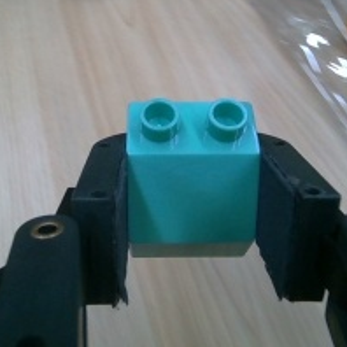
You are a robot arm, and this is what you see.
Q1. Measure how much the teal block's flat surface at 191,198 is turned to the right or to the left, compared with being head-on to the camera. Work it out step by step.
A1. Normal (right, down, forward): [0.03, 0.27, -0.96]
Result: right by 5°

